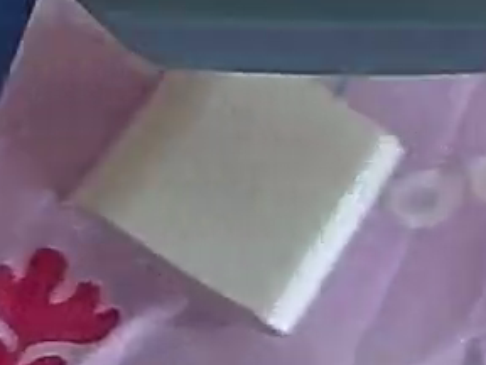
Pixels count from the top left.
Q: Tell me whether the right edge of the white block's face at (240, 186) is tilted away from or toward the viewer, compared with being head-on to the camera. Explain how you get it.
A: Normal (right, down, forward): (0.22, -0.08, -0.97)
Result: away from the viewer
